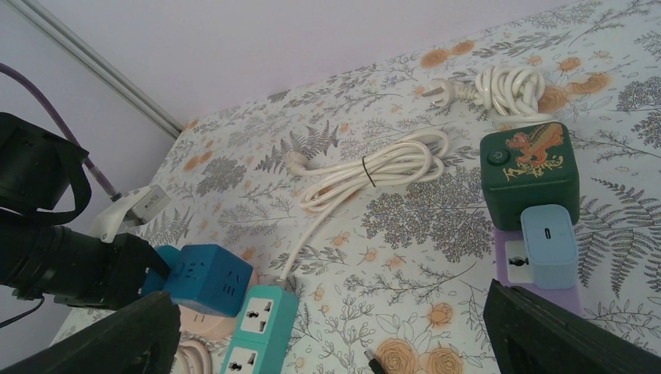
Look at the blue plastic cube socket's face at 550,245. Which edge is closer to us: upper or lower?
the lower edge
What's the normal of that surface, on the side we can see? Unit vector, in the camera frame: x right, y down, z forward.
[-0.50, -0.53, -0.68]
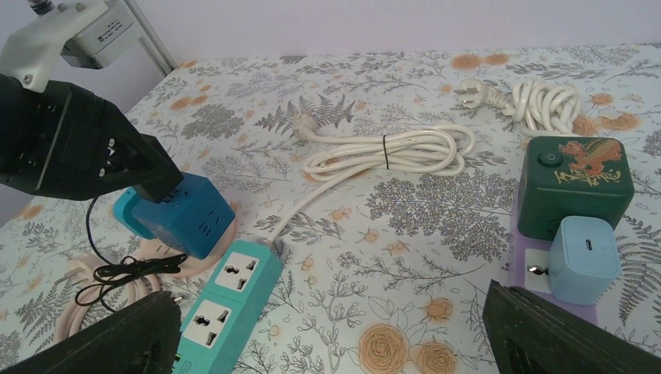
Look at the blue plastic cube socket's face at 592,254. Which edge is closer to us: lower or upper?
the lower edge
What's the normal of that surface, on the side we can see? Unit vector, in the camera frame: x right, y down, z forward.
[-0.27, -0.61, -0.74]
